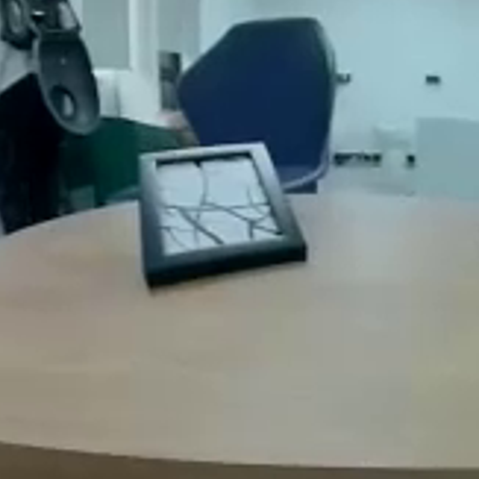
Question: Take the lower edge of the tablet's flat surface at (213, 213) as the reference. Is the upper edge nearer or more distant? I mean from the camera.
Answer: More distant.

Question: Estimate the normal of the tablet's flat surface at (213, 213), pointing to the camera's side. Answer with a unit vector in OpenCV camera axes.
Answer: (-0.07, -0.77, -0.63)

